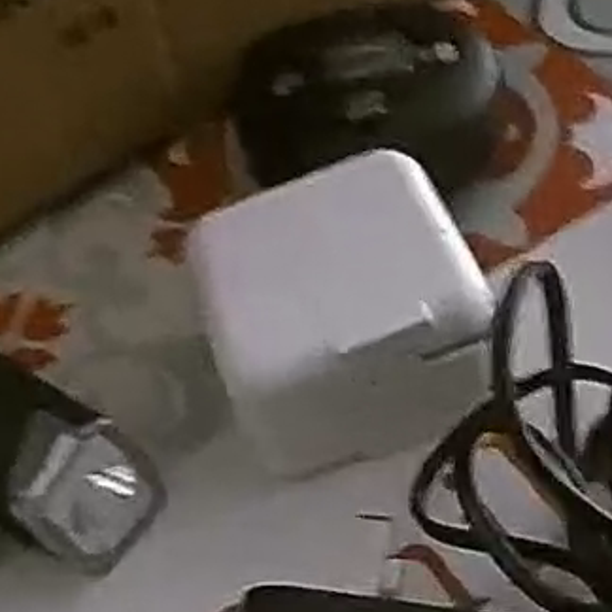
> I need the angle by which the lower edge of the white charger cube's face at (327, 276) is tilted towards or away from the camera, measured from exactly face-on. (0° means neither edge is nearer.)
42° towards the camera.
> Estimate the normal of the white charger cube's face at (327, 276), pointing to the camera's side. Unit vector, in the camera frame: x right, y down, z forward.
[-0.22, -0.64, -0.74]
